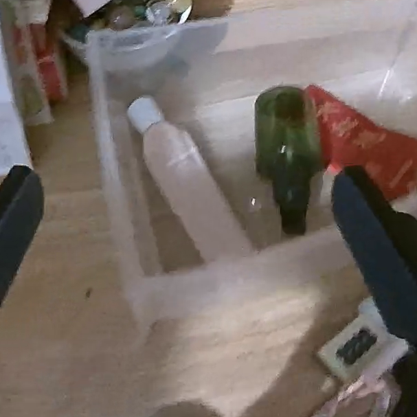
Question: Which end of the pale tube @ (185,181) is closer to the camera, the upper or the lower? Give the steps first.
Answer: Ends: lower (235,262); upper (137,98)
Axis, upper to lower (right, down, forward): x=0.49, y=0.81, z=-0.31
Result: lower

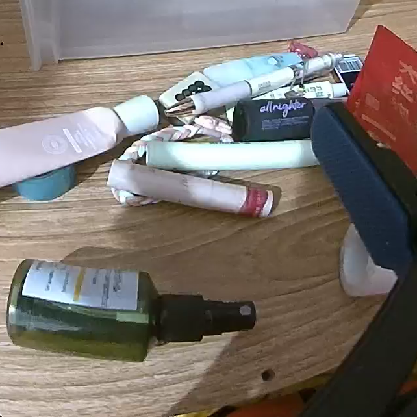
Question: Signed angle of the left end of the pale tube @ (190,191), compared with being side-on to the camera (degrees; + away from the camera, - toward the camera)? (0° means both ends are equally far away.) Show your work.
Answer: Ends: left (110,171); right (272,205)
Axis, right to left (right, down, forward): x=-0.96, y=-0.21, z=-0.15
Result: -6

